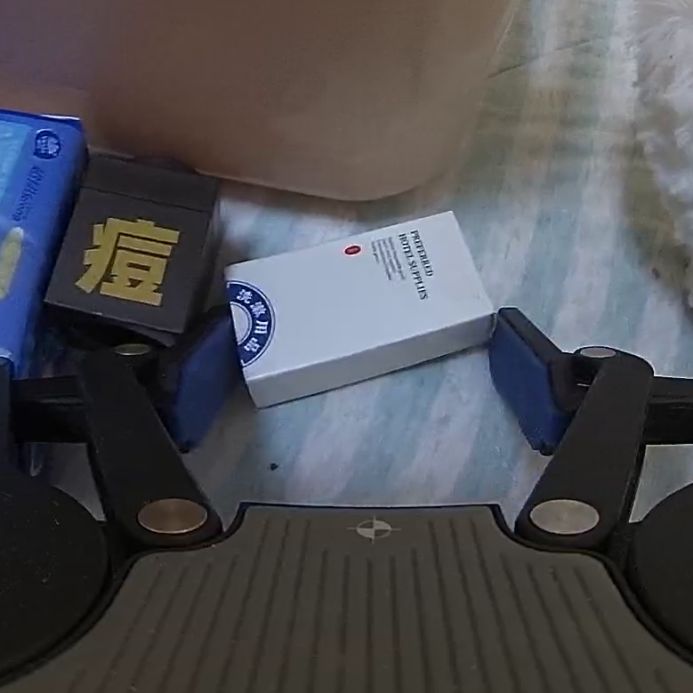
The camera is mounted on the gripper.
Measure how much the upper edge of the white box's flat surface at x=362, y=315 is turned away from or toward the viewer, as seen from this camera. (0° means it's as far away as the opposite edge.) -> 3 degrees away from the viewer
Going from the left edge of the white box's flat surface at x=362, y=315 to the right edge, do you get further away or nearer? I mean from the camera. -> further away
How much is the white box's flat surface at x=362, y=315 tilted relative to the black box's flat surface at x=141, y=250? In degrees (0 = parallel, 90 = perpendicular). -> 19 degrees
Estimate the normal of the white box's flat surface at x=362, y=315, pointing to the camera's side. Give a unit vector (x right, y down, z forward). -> (0.19, 0.00, -0.98)
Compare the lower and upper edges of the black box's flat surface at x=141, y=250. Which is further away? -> the upper edge
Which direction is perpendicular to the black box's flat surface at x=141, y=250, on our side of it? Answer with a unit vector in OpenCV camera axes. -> (0.11, -0.32, -0.94)
